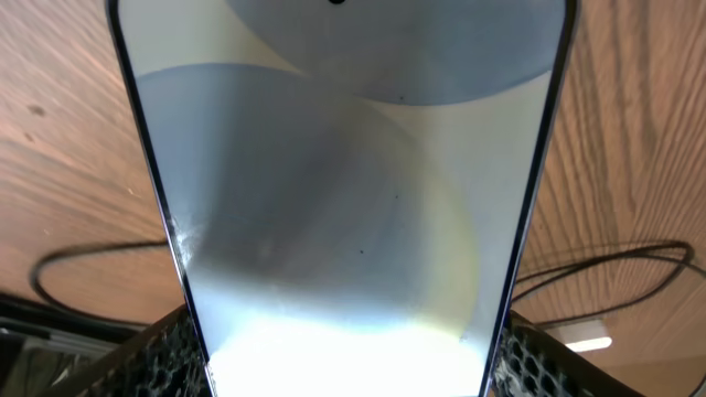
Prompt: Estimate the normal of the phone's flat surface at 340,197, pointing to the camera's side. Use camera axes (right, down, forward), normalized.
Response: [-0.04, 0.39, -0.92]

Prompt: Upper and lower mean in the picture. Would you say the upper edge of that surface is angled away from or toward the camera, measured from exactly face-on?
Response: toward the camera

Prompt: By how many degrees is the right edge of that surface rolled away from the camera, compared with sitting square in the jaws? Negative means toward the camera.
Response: -2

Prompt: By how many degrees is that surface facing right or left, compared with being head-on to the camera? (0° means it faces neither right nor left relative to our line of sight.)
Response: 4 deg left

